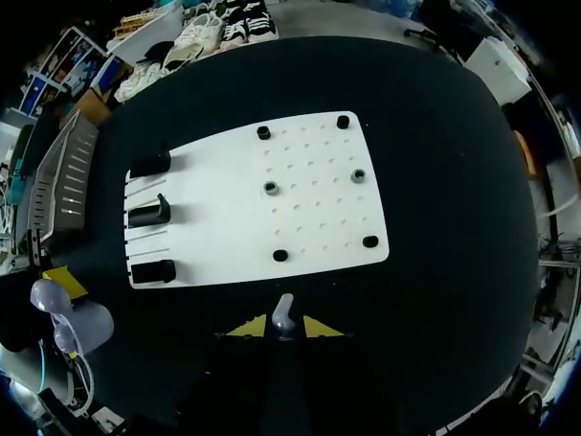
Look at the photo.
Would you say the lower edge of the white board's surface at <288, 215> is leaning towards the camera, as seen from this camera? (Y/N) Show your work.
Normal (right, down, forward): [-0.08, -0.13, -0.99]
Result: Y
